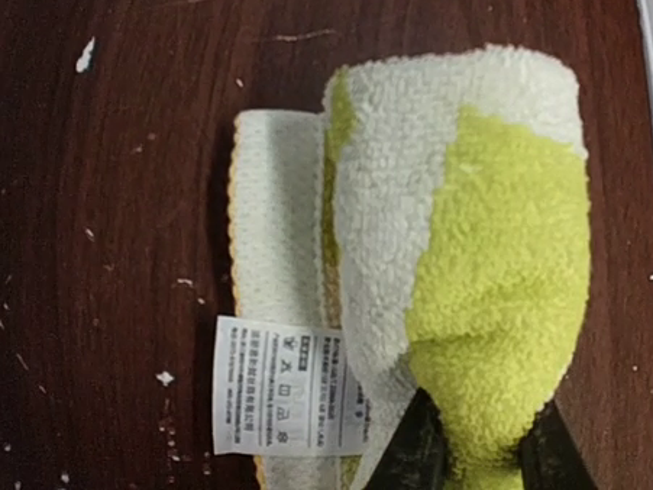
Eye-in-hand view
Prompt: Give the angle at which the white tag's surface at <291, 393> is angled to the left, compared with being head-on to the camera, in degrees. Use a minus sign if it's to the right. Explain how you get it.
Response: Normal (right, down, forward): [0.19, -0.01, -0.98]
Result: -8

